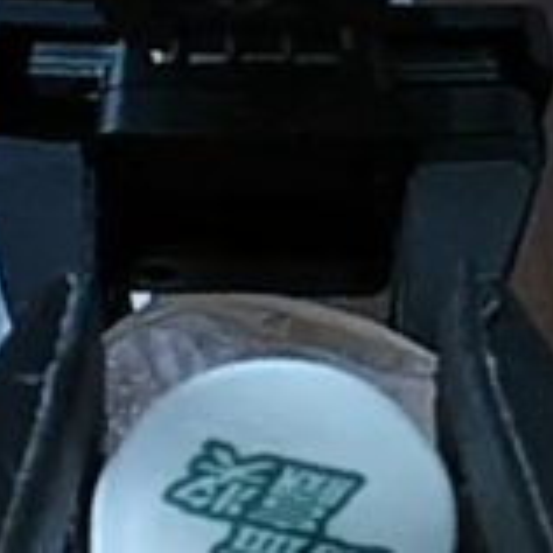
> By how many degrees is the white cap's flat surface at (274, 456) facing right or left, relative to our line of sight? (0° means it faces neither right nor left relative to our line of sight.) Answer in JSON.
{"direction": "left", "degrees": 1}
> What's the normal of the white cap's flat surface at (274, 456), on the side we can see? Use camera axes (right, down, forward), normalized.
x=-0.02, y=-0.25, z=-0.97
